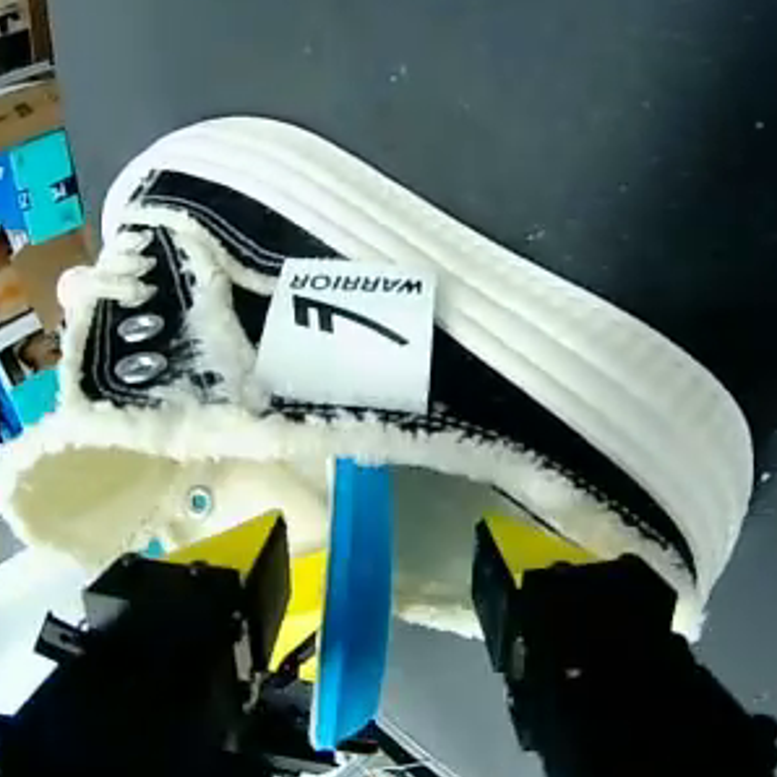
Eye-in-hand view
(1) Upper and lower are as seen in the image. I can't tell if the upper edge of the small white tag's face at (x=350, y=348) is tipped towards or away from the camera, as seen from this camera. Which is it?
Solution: away
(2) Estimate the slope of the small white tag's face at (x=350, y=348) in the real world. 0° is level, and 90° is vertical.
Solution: 70°
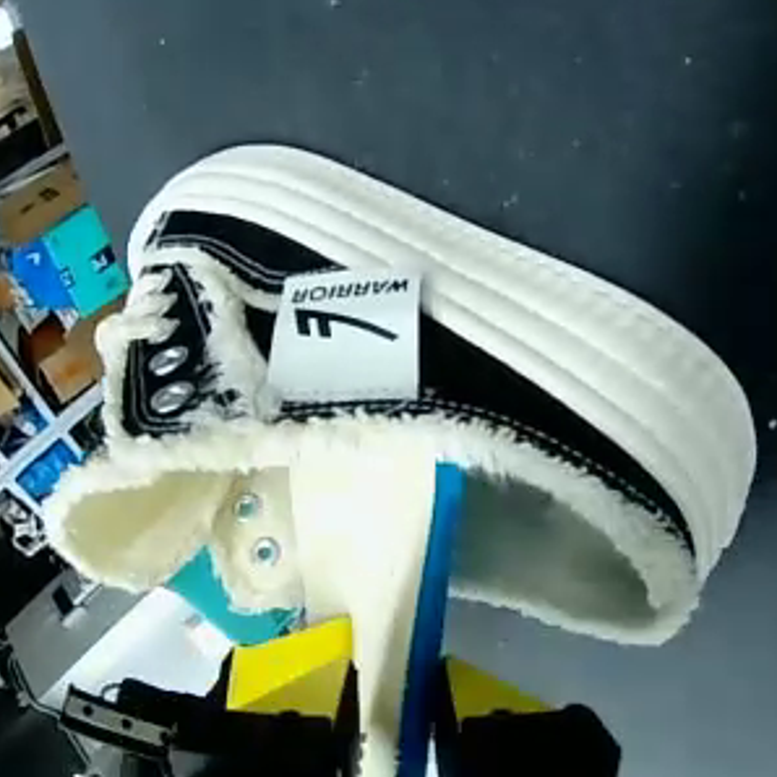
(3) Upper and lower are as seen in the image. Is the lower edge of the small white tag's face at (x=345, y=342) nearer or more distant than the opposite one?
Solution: nearer
